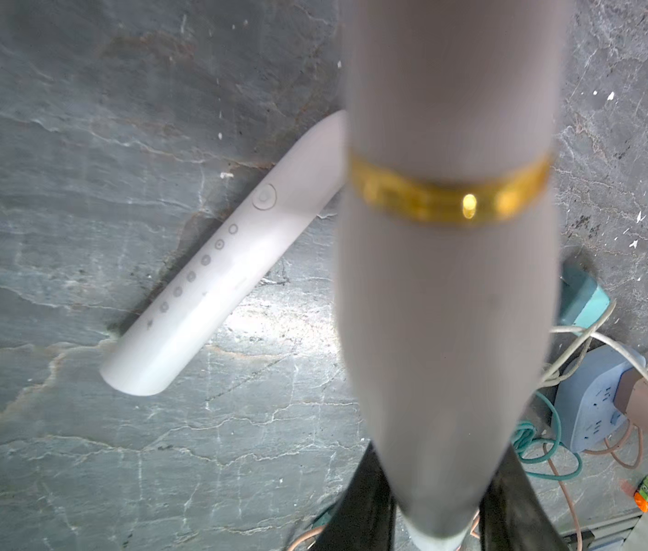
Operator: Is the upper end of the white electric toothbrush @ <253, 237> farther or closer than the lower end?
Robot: closer
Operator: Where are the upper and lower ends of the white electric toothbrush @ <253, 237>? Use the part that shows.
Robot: <352, 120> and <122, 391>
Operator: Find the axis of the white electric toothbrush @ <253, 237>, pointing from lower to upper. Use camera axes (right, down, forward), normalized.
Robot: [0.62, -0.75, -0.21]
